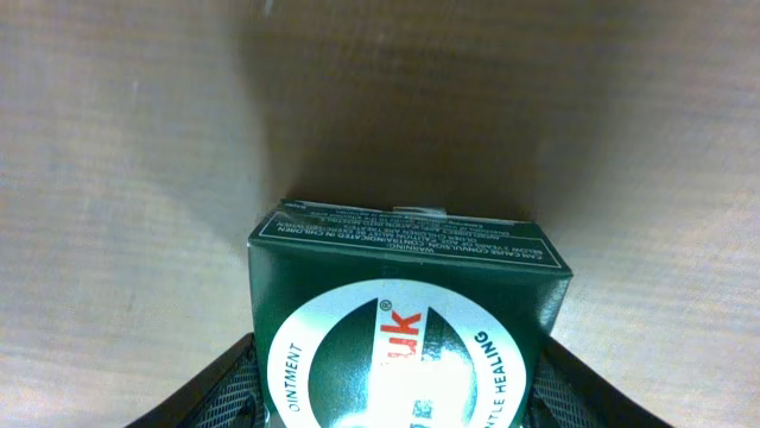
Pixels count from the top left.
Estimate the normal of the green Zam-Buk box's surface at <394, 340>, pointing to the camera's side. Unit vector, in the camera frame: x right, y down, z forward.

(-0.07, 0.34, -0.94)

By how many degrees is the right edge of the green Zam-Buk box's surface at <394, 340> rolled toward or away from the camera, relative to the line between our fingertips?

Toward by 3°.

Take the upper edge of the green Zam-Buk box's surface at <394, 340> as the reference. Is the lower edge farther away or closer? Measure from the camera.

Farther away.

